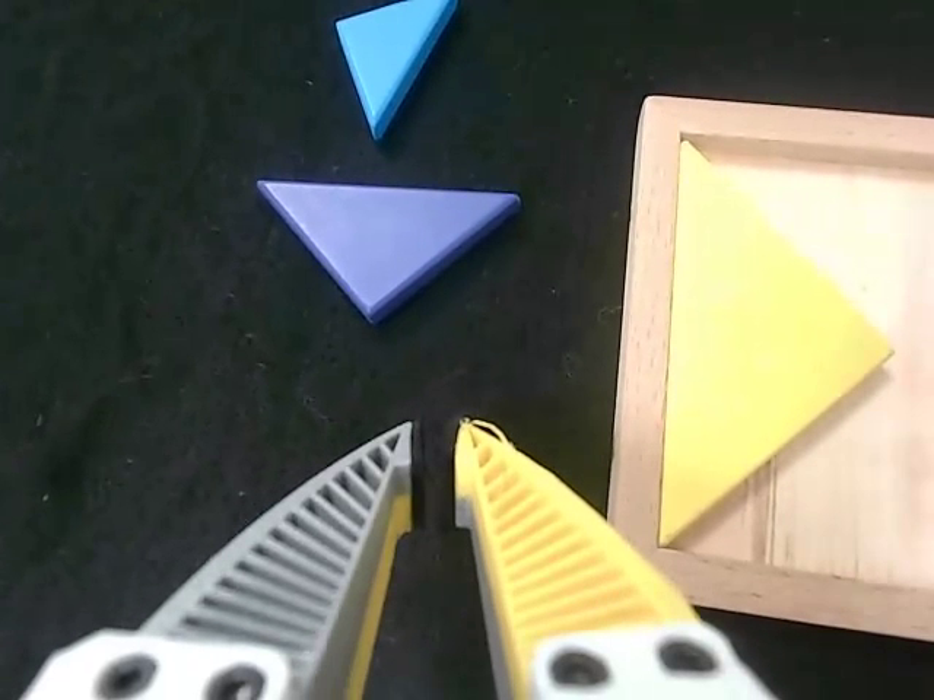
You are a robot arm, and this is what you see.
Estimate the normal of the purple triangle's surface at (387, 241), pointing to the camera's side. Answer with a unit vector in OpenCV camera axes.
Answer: (-0.04, -0.25, -0.97)
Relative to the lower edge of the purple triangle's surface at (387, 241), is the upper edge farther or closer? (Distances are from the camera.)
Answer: Farther.
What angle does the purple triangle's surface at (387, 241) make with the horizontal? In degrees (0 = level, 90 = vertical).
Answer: 1 degree.
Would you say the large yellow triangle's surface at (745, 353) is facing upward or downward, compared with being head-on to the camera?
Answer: Up.
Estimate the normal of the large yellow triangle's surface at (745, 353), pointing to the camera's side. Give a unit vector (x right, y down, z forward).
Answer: (-0.09, -0.26, -0.96)
